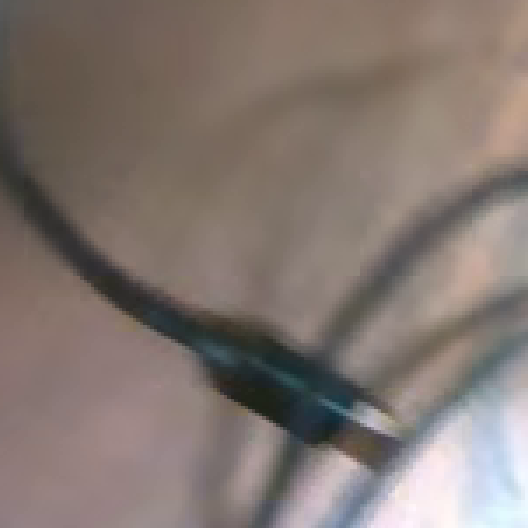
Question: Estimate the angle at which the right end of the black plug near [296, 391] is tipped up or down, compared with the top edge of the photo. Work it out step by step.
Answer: Ends: right [395, 449]; left [194, 331]
Result: 31° down

